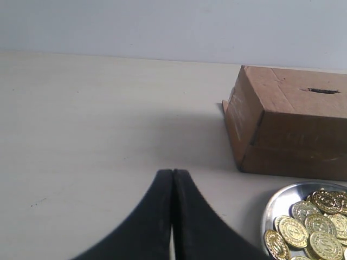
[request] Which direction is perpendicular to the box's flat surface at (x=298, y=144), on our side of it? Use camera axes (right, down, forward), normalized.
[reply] (0.01, 0.61, -0.79)
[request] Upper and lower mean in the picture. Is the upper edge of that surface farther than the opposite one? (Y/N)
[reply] N
